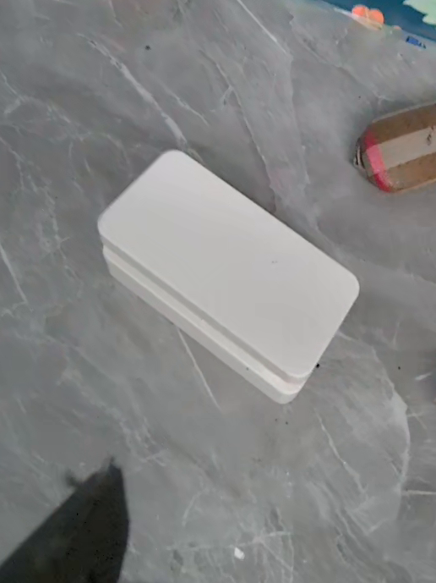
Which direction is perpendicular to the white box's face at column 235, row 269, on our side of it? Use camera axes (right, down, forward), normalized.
x=0.03, y=-0.37, z=-0.93

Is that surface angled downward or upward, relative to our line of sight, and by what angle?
up by 24 deg

